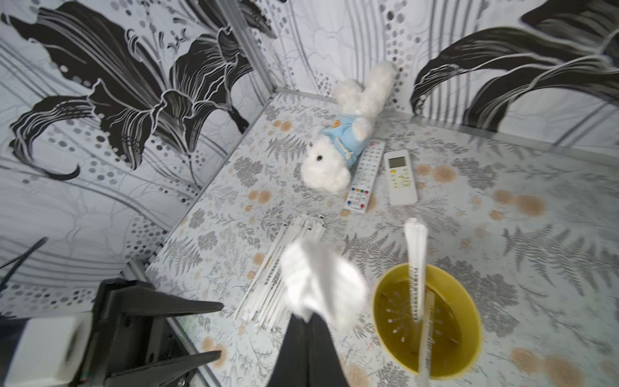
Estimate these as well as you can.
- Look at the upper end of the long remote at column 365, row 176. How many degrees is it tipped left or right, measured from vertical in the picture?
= 18° right.
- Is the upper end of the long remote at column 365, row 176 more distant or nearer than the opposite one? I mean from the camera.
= More distant.
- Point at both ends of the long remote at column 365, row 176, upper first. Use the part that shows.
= column 377, row 139 and column 354, row 212
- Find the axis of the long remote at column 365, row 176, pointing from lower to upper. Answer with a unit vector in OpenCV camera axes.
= x=0.37, y=-0.89, z=0.28
